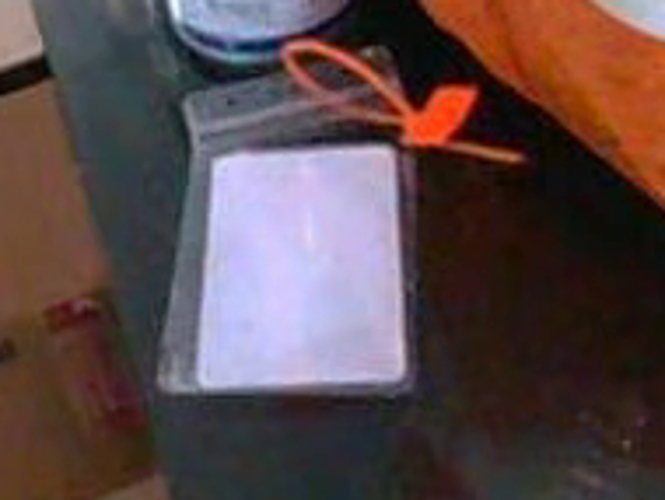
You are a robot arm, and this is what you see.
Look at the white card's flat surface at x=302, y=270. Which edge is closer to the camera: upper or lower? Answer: lower
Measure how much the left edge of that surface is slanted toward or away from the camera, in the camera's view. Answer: away by 7°
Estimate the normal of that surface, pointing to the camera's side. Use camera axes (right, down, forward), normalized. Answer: [-0.08, -0.64, -0.77]
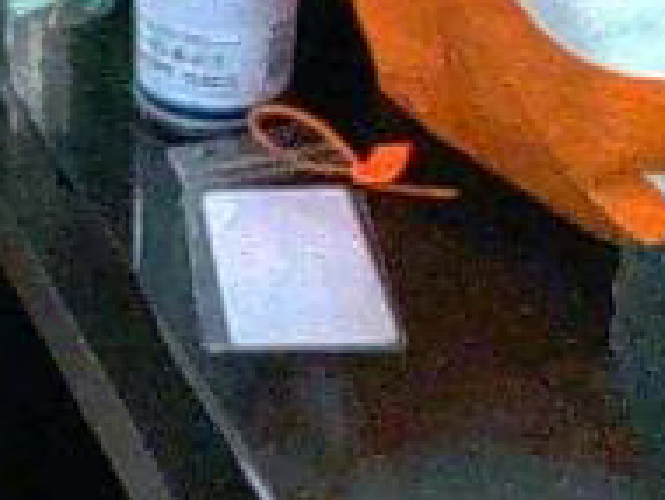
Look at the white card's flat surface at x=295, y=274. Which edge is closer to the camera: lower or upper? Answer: lower
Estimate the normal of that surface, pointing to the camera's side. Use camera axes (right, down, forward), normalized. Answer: [0.09, -0.76, -0.64]
